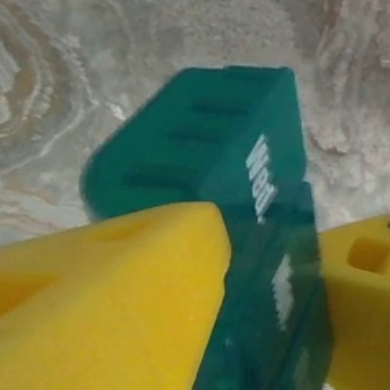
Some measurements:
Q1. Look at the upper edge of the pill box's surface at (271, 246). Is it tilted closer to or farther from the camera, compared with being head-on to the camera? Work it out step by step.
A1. Normal (right, down, forward): [0.86, 0.15, -0.48]
Result: Closer.

